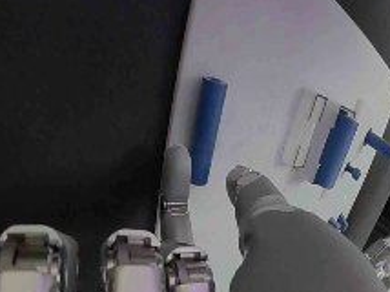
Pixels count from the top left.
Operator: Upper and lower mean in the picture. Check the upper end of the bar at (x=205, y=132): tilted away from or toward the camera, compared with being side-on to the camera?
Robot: Toward.
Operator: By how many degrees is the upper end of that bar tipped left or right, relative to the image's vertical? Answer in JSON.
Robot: {"direction": "right", "degrees": 10}
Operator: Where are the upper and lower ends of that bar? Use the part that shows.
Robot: (x=215, y=78) and (x=196, y=185)
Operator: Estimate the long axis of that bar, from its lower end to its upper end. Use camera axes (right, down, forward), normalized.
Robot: [0.19, -0.92, -0.33]
